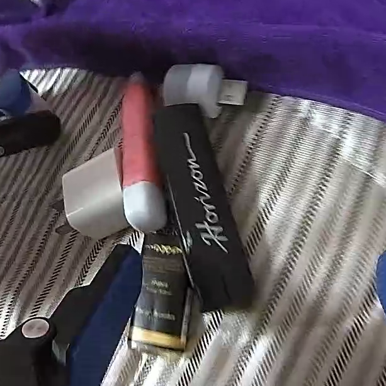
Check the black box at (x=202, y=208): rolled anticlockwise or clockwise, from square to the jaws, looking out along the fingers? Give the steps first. Ends: upper (x=174, y=102); lower (x=235, y=313)
Axis, lower to upper (right, down, forward): [-0.25, -0.92, 0.31]
Fingers: [0.16, -0.36, 0.92]
Result: anticlockwise
